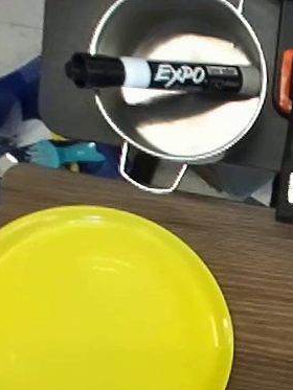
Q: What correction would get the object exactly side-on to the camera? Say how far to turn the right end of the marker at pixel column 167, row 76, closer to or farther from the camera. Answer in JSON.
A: {"turn": "closer", "degrees": 10}
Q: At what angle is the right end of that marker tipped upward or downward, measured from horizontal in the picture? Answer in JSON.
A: {"direction": "down", "degrees": 5}
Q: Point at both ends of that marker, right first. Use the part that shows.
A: column 261, row 83 and column 65, row 67
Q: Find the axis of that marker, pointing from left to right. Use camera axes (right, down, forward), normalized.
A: (0.99, -0.03, 0.15)
